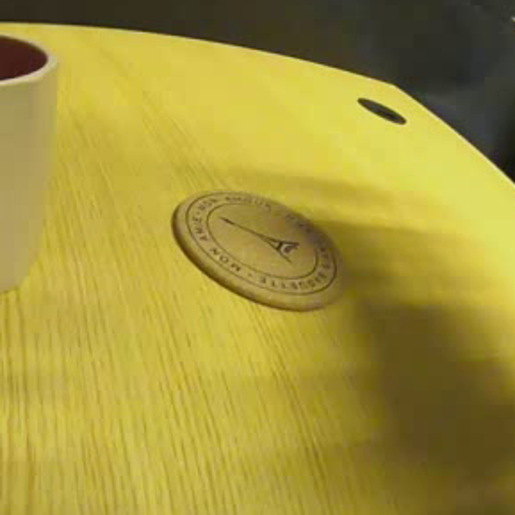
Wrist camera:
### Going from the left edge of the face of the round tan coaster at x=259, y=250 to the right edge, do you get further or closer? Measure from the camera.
further

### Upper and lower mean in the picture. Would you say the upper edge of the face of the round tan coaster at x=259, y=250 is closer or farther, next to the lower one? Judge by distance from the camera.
farther

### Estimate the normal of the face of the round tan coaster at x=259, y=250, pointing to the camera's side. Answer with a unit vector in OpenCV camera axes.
x=0.37, y=-0.73, z=-0.58

